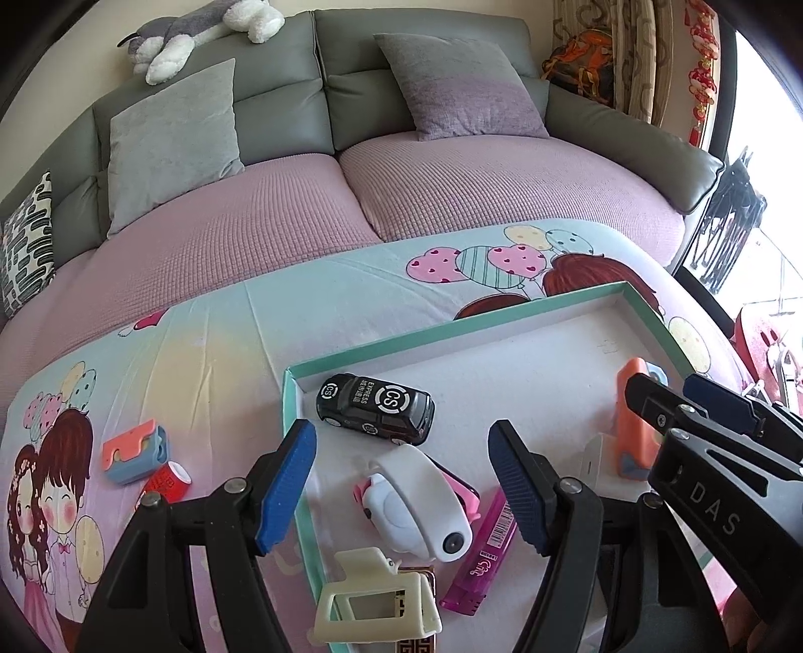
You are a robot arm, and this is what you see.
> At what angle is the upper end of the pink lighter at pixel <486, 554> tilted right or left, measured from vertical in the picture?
24° right
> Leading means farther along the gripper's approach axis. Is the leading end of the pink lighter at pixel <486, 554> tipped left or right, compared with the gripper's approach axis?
right
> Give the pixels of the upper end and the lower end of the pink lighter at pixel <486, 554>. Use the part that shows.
<510, 491> and <457, 613>
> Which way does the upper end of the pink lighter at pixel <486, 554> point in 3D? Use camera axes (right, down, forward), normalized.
(0.42, -0.72, 0.55)
